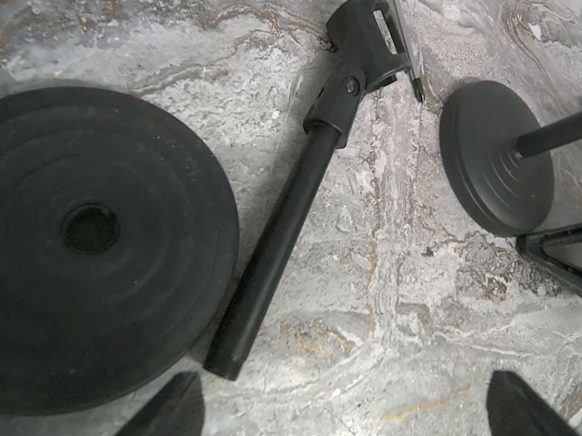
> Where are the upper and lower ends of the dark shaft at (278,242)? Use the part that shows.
(330,126) and (218,375)
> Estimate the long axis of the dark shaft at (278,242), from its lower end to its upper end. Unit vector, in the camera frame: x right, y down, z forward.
[0.40, -0.87, 0.29]
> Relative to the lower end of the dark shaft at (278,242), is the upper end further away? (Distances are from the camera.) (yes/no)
Yes.
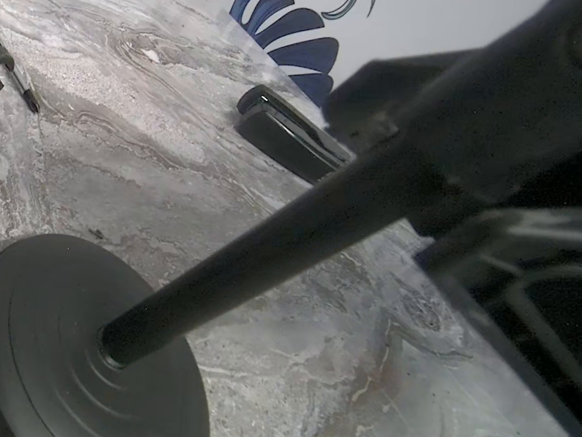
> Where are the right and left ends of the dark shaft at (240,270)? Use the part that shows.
(423,160) and (103,353)
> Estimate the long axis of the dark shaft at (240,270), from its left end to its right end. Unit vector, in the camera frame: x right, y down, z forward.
[0.74, -0.55, -0.39]
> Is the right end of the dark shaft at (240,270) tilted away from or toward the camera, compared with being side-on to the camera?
Toward.
